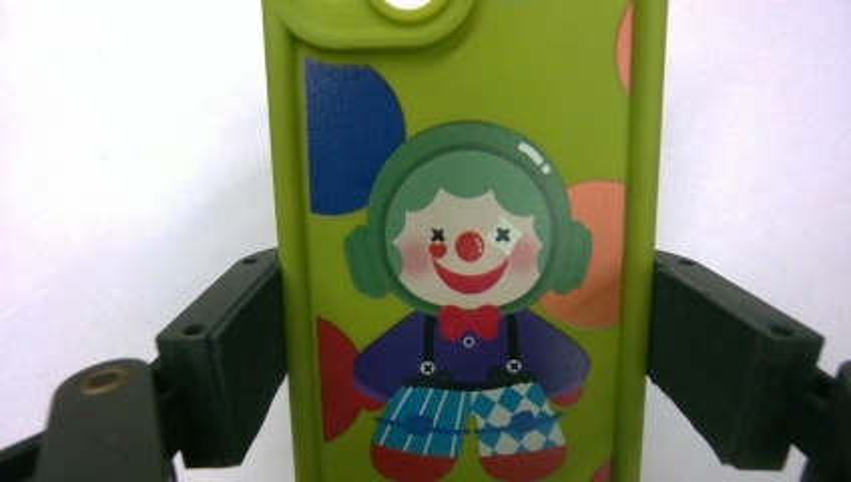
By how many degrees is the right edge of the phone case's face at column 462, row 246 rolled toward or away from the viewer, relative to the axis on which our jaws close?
1° toward.
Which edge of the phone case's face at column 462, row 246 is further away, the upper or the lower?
Lower.
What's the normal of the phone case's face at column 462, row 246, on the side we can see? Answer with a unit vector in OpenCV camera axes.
(-0.02, 0.13, -0.99)
